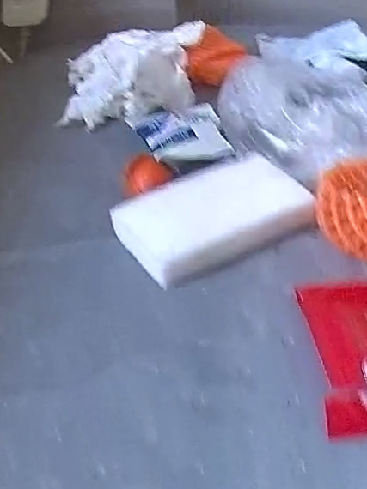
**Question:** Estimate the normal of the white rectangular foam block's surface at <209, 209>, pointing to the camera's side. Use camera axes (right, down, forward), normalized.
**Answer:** (-0.07, -0.66, -0.74)

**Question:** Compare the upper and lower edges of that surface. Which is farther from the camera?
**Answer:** upper

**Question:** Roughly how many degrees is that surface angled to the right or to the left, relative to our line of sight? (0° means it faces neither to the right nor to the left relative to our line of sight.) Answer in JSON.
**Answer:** {"direction": "left", "degrees": 2}

